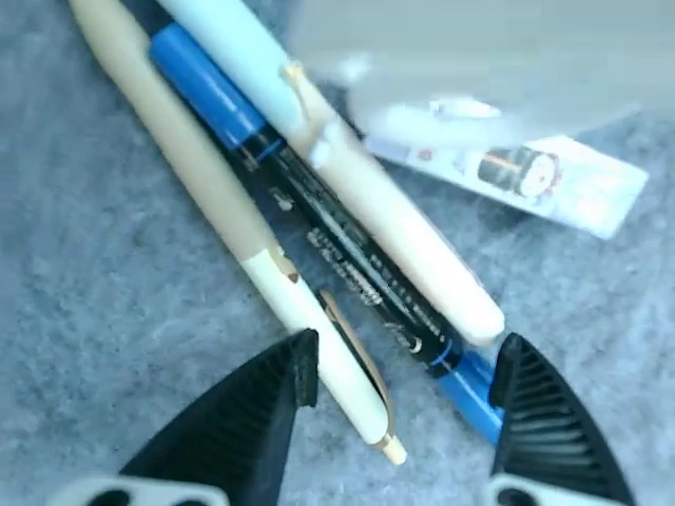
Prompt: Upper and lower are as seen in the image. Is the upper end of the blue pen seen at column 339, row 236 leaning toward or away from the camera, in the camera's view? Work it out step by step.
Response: Ends: upper column 157, row 34; lower column 512, row 428
Axis, lower to upper (right, down, forward): x=-0.65, y=-0.71, z=-0.28
Result: toward

